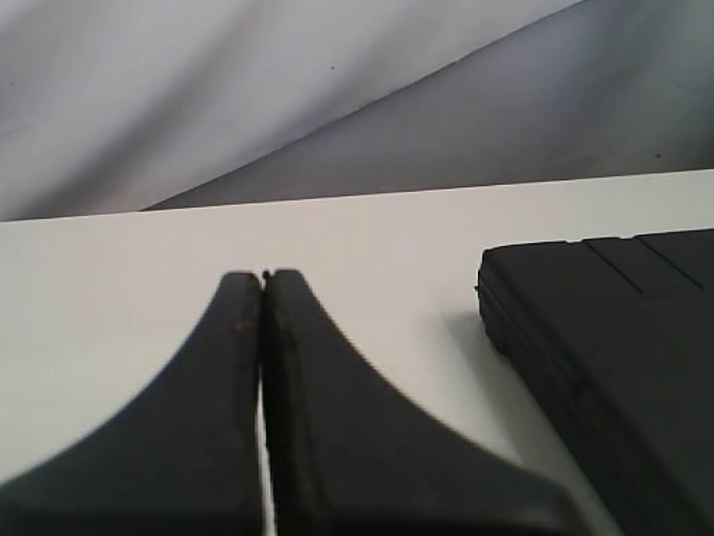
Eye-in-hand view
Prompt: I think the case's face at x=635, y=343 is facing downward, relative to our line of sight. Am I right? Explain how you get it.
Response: Normal (right, down, forward): (-0.01, -0.87, -0.49)
Result: No.

